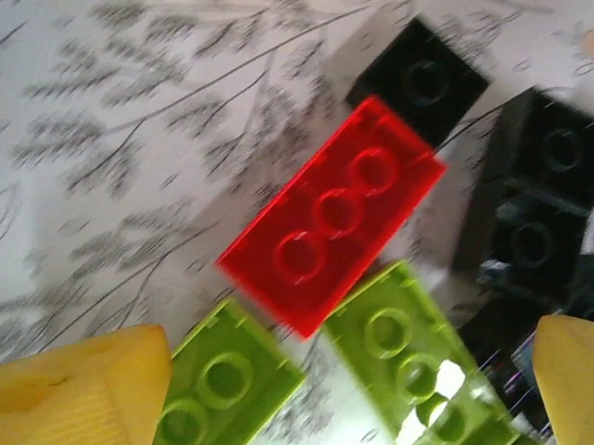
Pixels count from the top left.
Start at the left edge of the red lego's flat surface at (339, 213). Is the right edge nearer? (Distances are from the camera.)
nope
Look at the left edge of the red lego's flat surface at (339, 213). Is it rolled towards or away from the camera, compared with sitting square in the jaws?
towards the camera
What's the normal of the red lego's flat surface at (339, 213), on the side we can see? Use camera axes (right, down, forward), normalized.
x=0.10, y=-0.08, z=-0.99
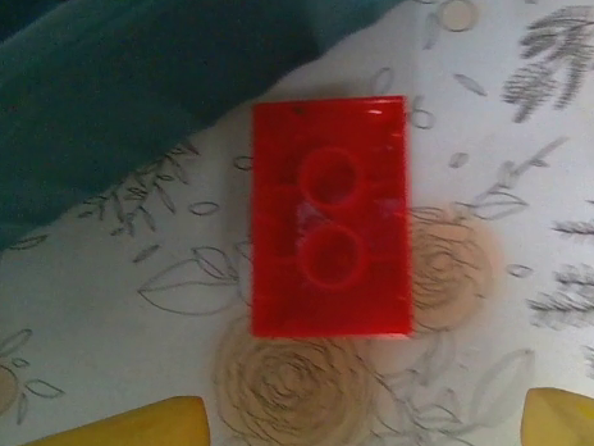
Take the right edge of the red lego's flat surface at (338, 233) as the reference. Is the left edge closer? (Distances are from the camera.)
nope
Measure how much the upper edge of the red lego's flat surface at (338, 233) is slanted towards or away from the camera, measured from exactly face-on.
away from the camera by 6°
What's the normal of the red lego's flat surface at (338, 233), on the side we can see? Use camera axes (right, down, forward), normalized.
x=-0.26, y=-0.12, z=-0.96
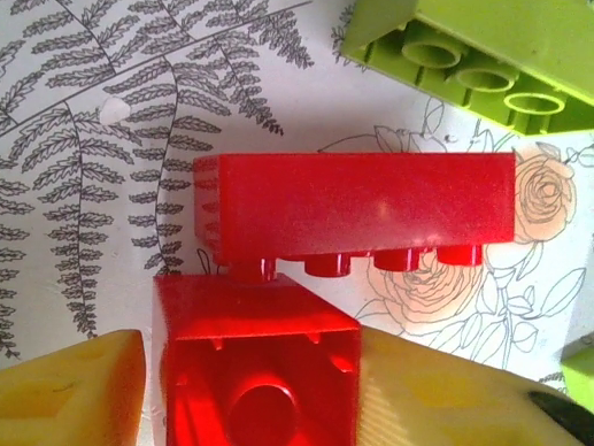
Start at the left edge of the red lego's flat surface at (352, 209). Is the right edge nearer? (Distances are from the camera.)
nope
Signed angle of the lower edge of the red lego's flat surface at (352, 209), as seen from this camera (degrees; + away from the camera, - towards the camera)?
4
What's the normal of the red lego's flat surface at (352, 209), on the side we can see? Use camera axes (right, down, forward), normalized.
x=0.36, y=0.09, z=-0.93
